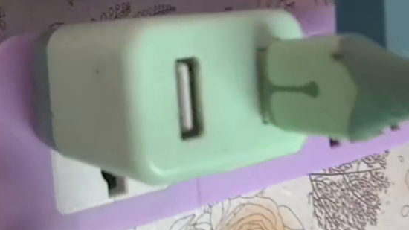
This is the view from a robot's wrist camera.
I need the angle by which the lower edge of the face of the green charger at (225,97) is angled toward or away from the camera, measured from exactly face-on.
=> away by 4 degrees
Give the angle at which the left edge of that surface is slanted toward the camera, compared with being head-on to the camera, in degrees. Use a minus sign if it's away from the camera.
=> 35
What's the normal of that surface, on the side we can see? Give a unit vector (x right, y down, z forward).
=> [0.53, 0.09, -0.84]
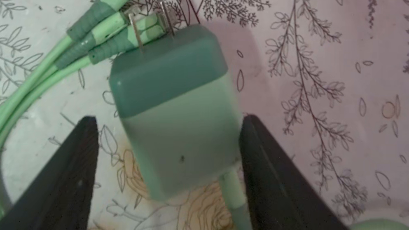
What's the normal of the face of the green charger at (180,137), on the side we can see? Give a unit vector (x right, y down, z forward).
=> [0.19, 0.45, -0.87]
